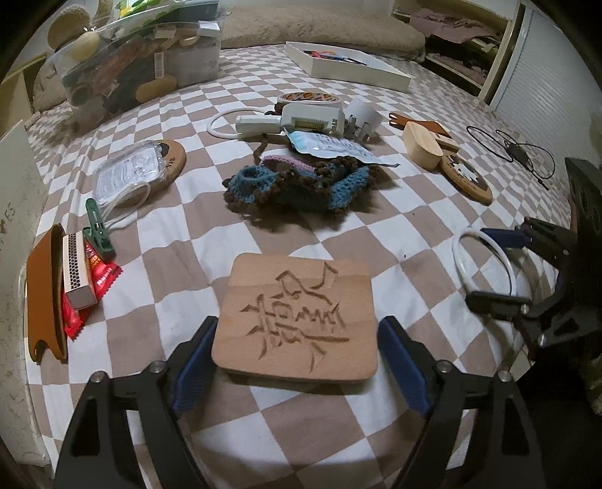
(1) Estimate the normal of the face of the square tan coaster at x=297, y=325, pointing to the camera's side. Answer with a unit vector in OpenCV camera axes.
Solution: x=0.06, y=-0.63, z=-0.78
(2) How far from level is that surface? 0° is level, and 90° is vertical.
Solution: 3°
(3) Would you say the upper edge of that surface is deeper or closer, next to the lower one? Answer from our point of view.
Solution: deeper
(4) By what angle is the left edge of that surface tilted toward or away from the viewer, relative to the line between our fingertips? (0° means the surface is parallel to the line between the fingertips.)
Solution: toward the viewer by 2°
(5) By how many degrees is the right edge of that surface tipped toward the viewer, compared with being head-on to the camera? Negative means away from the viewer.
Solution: -3
